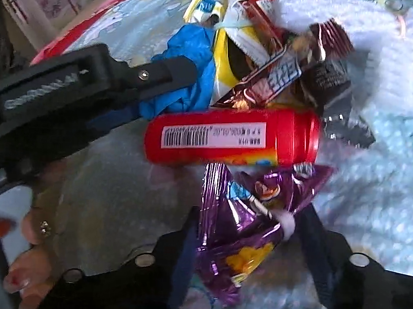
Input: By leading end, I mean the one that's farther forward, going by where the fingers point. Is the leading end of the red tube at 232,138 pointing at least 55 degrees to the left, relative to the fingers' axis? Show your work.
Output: Ends: left 144,140; right 320,137
Axis, right to left (right, down, forward): (-0.90, 0.00, 0.43)
Fingers: (0.16, -0.26, 0.95)
Result: yes
